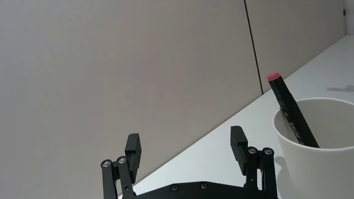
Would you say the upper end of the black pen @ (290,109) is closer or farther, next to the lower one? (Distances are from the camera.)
closer
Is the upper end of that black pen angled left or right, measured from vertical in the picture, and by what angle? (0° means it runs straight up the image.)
left by 28°
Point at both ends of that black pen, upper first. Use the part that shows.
(272,74) and (311,149)
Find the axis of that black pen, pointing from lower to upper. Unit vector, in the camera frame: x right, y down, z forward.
[-0.45, -0.89, -0.09]
